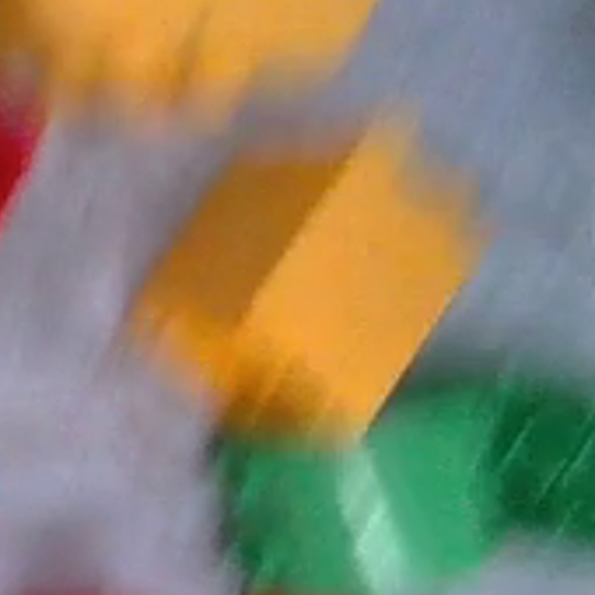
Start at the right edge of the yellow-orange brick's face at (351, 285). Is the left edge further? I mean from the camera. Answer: no
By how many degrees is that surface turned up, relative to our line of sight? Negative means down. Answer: -3
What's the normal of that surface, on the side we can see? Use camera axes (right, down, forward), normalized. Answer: [0.65, 0.04, -0.76]
